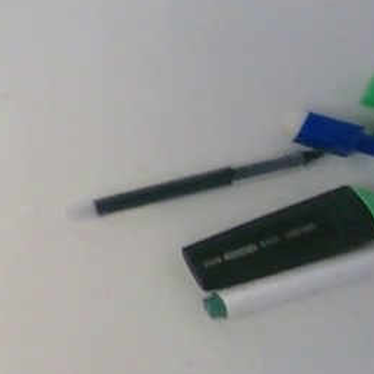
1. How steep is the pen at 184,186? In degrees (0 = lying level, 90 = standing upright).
0°
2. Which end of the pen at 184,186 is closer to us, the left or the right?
the left end
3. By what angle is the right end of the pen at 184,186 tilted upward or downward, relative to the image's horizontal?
upward by 14°
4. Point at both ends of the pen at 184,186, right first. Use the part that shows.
323,152 and 68,215
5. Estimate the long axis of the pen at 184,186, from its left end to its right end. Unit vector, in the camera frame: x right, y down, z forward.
[0.95, -0.26, 0.20]
